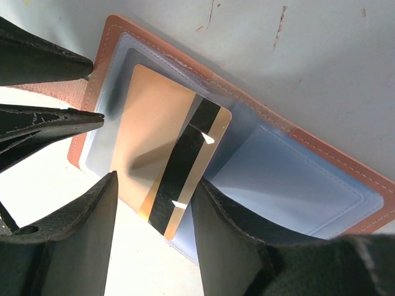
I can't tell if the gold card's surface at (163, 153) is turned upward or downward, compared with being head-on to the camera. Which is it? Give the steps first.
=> Normal (right, down, forward): [-0.47, 0.21, -0.85]
Result: Downward
